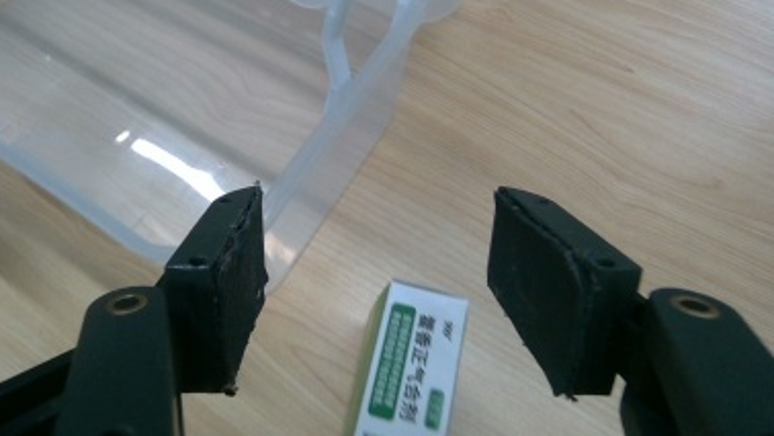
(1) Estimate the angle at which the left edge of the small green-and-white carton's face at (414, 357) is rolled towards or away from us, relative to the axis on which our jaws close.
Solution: 0 degrees
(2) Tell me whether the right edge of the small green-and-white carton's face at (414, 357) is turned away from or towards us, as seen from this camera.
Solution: away
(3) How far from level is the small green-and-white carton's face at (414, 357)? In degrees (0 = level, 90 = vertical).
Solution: 0 degrees
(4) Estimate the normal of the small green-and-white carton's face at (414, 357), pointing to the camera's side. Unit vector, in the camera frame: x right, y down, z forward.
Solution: x=0.11, y=-0.38, z=-0.92
